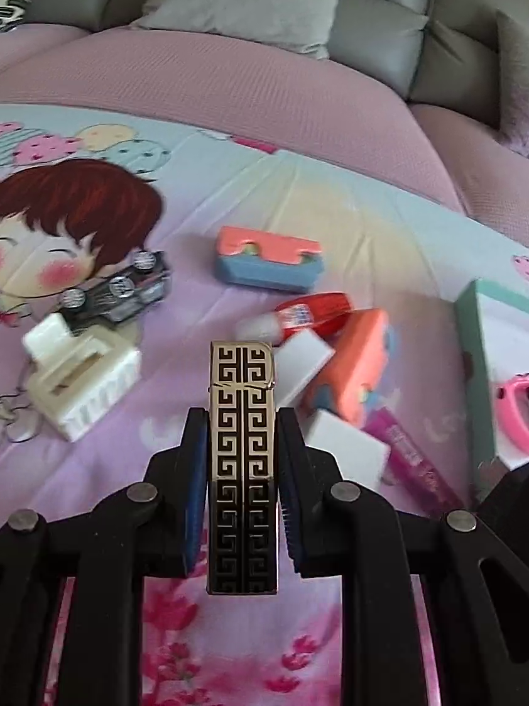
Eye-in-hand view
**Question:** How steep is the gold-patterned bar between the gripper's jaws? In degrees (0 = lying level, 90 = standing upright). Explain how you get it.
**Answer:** Ends: upper [241, 341]; lower [244, 594]
Axis, lower to upper (right, down, forward): (-0.04, -0.92, 0.38)
Up: (0.24, -0.50, -0.83)
Result: 8 degrees

